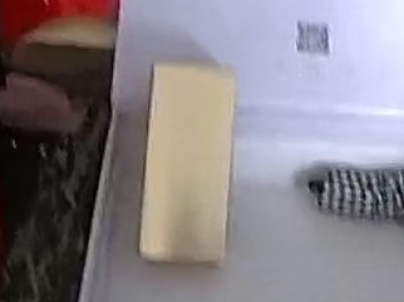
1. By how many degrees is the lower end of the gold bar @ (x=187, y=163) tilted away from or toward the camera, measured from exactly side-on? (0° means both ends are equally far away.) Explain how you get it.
Ends: lower (x=183, y=264); upper (x=192, y=61)
Axis, upper to lower (right, down, forward): x=-0.04, y=0.99, z=-0.12
Result: 6° toward the camera.
